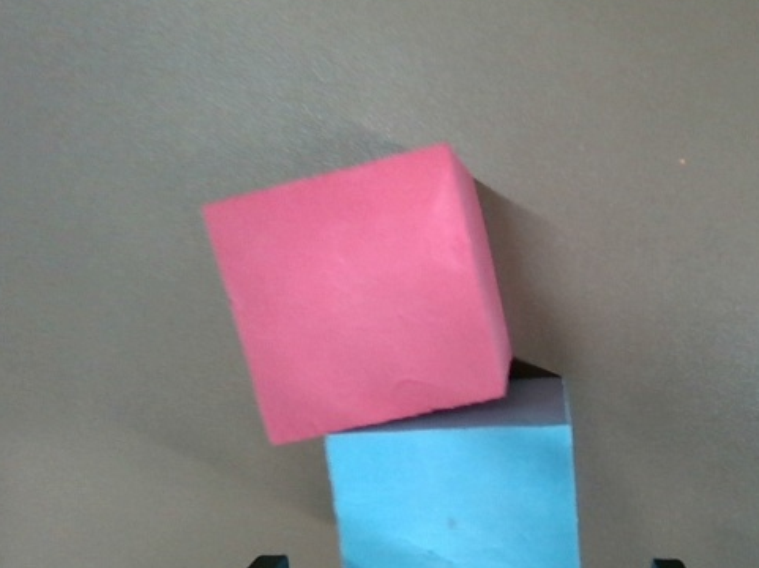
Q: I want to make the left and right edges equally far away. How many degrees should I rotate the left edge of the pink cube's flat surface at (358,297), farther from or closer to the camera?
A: turn it closer to the camera by 14 degrees
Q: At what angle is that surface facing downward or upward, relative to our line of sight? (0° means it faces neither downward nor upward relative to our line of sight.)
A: down by 5 degrees
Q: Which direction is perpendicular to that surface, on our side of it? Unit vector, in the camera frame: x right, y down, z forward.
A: (-0.21, 0.07, -0.98)
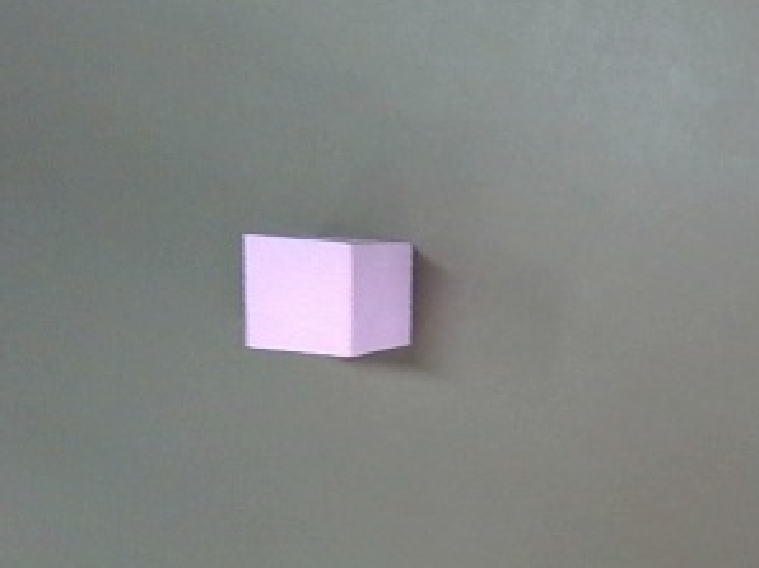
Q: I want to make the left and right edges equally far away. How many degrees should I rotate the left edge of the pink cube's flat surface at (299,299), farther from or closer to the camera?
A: turn it closer to the camera by 34 degrees
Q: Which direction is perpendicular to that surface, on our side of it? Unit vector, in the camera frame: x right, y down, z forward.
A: (-0.51, 0.05, -0.86)
